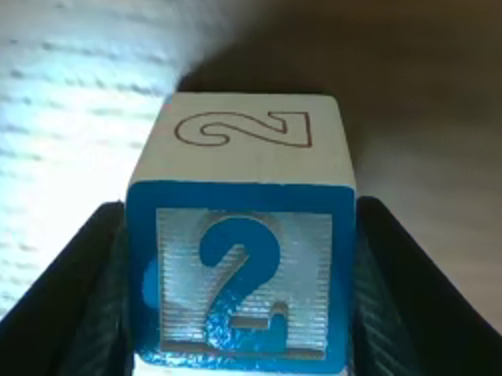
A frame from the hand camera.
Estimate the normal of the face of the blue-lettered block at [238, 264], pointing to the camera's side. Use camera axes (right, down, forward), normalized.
(-0.04, 0.44, -0.90)
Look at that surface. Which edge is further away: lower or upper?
the lower edge
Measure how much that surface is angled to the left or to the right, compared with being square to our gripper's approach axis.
4 degrees to the left
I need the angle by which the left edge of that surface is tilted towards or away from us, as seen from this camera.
4 degrees away from us
